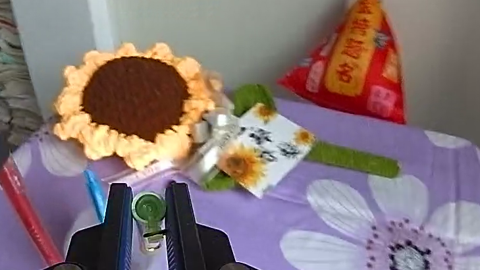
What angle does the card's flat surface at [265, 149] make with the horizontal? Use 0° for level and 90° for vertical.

8°

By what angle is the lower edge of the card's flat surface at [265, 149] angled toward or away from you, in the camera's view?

40° toward

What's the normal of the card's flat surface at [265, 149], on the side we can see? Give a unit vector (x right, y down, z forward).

x=0.07, y=-0.66, z=-0.74

